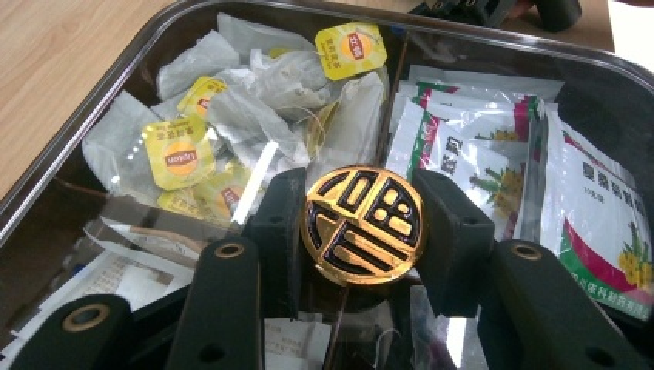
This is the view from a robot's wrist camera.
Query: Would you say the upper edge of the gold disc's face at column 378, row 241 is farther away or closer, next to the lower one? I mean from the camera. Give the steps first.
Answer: Normal (right, down, forward): [-0.05, -0.42, -0.91]
Result: Farther away.
